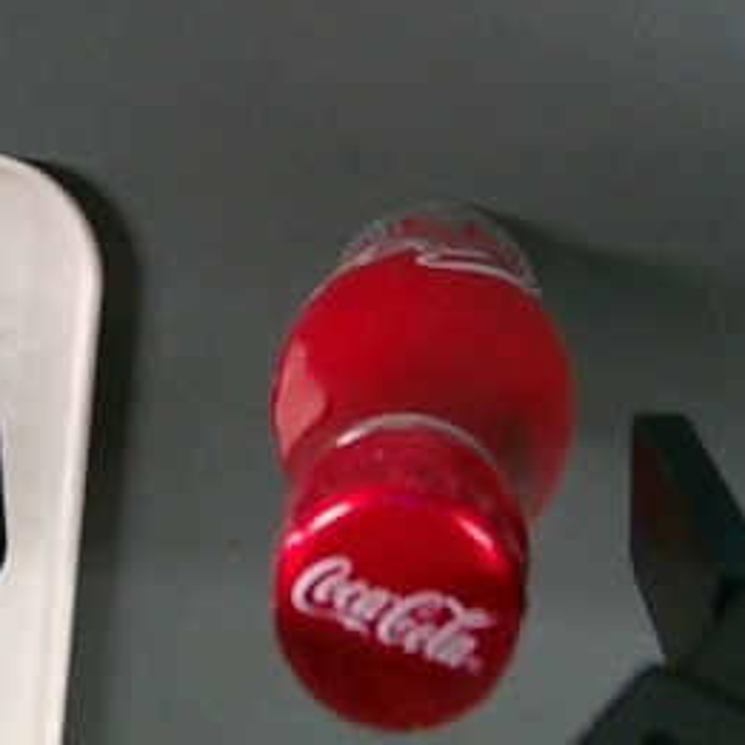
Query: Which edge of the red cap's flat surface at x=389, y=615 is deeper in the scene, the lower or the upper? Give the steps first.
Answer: Normal (right, down, forward): [-0.06, 0.35, -0.93]
Result: Lower.
